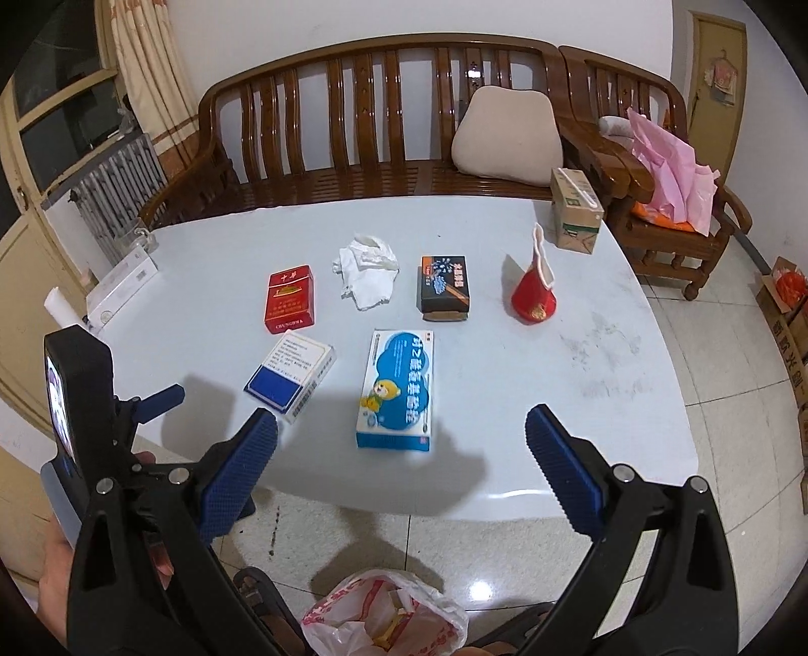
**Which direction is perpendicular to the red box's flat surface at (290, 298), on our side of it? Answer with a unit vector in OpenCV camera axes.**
[-0.09, -0.62, -0.78]

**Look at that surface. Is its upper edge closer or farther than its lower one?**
farther

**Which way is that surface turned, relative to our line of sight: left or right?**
left

